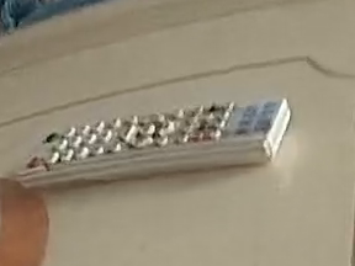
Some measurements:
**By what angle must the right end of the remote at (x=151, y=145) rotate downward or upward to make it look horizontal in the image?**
turn it 9 degrees down

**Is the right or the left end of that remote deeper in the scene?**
left

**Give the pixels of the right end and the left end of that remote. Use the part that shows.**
(x=292, y=128) and (x=11, y=170)

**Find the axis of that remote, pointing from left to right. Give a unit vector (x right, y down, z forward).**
x=0.91, y=-0.13, z=-0.40

